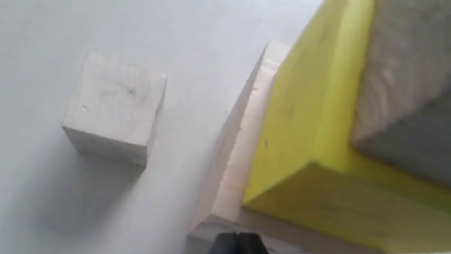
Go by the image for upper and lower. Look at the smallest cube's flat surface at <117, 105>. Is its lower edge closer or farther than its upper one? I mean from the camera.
Closer.
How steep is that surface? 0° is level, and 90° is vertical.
2 degrees.
